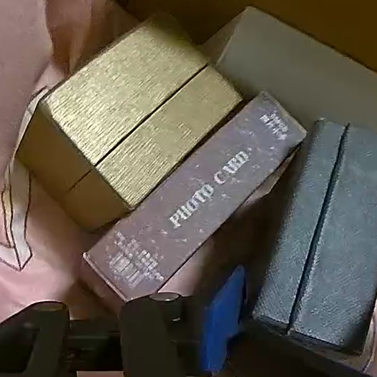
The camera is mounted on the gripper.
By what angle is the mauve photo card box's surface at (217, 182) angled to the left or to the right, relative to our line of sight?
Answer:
18° right
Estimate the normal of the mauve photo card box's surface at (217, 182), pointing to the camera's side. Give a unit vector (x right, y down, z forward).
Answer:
(0.25, -0.24, -0.94)
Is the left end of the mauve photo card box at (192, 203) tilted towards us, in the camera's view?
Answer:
yep
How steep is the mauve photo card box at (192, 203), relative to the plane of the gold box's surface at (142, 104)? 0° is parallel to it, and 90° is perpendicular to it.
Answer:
8°
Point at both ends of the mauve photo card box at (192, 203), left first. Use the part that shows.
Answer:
(99, 296) and (288, 112)
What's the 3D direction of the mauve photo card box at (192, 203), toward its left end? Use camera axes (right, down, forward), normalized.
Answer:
(-0.69, 0.65, -0.32)
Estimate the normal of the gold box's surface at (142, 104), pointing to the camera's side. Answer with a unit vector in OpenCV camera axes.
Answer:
(0.40, -0.22, -0.89)
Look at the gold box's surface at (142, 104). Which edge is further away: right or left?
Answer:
right
